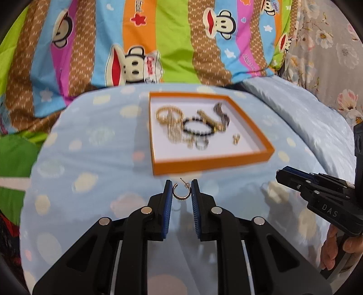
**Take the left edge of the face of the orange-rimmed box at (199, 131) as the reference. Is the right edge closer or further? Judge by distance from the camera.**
further

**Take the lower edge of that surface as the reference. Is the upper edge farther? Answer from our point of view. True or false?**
true

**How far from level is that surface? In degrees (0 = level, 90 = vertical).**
1 degree

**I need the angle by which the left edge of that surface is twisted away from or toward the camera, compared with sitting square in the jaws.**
toward by 6 degrees

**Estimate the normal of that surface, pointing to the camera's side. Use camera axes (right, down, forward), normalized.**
[0.12, -0.68, -0.72]

